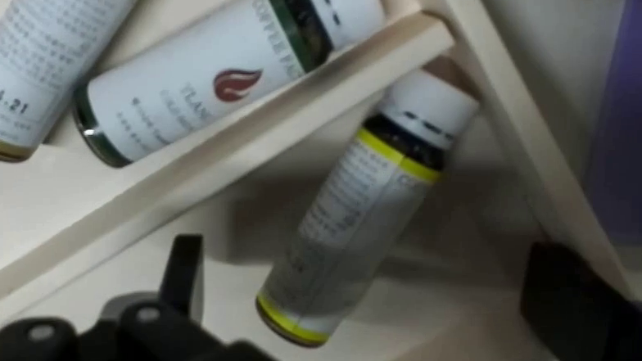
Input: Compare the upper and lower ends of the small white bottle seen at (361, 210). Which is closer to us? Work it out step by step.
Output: Ends: lower (283, 337); upper (441, 79)
Axis, upper to lower (right, down, forward): x=-0.48, y=0.84, z=0.26
Result: upper
